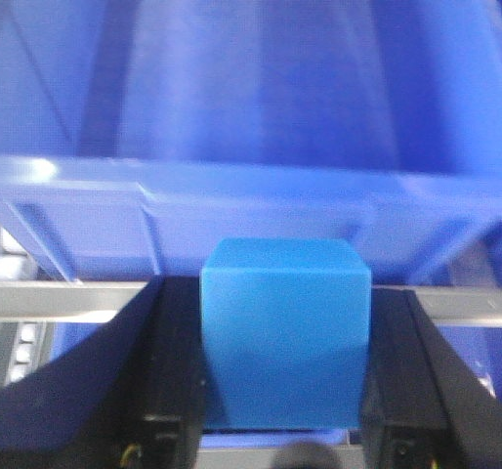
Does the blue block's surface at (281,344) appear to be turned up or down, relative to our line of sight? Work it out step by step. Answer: Normal (right, down, forward): [-0.03, 0.31, -0.95]
Result: down
